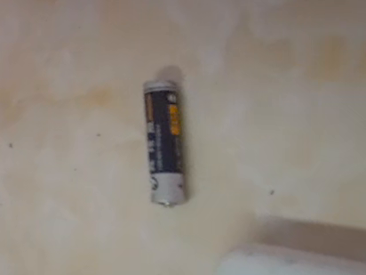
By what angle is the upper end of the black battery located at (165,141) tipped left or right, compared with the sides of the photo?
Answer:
4 degrees left
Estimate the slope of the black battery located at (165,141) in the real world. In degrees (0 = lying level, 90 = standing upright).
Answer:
1 degree
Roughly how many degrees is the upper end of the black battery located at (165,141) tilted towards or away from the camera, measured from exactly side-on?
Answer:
9 degrees away
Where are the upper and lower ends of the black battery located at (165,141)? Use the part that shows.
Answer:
(160,77) and (170,206)
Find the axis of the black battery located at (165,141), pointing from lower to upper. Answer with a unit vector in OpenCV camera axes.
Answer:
(-0.05, -0.99, 0.15)
